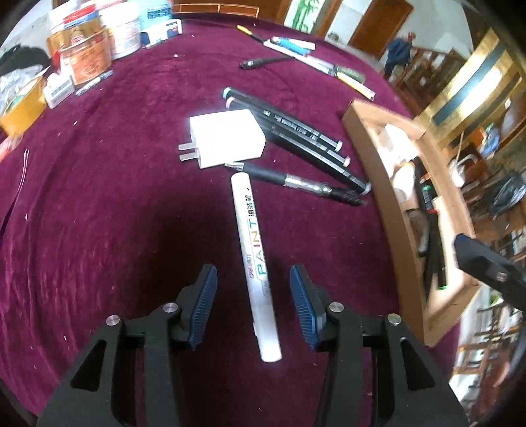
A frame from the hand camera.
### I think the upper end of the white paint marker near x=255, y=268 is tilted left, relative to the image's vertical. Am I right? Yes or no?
yes

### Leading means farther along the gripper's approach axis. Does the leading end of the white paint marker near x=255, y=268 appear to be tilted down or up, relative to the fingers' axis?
up

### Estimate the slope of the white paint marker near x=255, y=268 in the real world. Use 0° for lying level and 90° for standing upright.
0°

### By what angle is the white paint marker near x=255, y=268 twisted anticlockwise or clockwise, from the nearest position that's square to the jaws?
11° anticlockwise

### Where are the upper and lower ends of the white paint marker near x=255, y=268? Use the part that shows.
x=240, y=172 and x=270, y=362

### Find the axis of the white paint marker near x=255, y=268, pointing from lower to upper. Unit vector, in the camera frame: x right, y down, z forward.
[-0.17, -0.92, 0.34]

